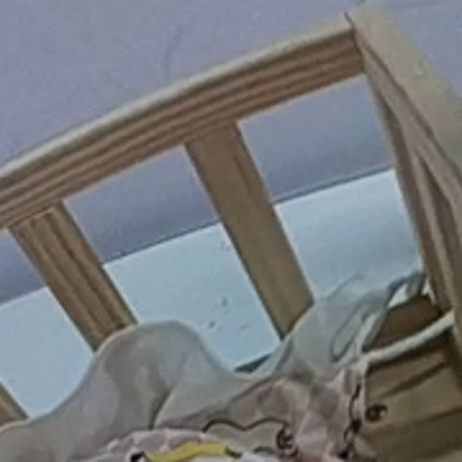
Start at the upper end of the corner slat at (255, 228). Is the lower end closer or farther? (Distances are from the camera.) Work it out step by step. Ends: lower (301, 325); upper (209, 132)
Axis, upper to lower (right, down, forward): [0.38, 0.76, 0.53]
Result: farther
